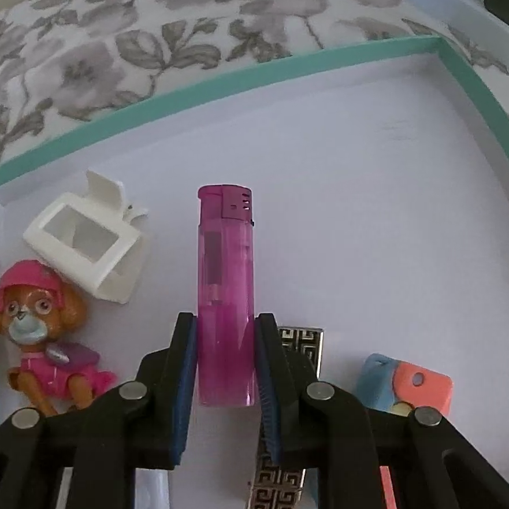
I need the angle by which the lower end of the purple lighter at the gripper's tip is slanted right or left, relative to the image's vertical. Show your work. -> Ends: lower 228,406; upper 222,185
Result: 1° right
